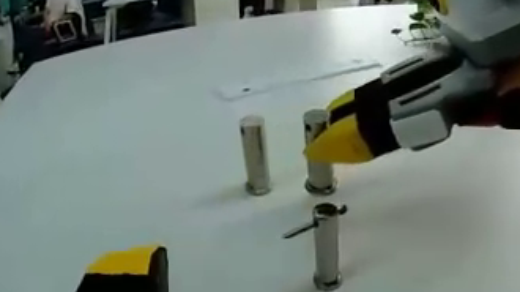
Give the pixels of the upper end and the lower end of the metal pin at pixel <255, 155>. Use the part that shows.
<251, 115> and <260, 195>
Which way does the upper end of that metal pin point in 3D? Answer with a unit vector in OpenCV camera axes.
(-0.08, -0.86, -0.50)
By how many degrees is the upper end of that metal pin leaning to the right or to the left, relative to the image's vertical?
7 deg left
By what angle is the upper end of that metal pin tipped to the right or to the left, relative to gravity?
0 deg
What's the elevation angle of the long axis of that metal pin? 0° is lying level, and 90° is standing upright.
89 deg
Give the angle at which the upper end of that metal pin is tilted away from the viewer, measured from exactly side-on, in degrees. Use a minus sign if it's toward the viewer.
-32
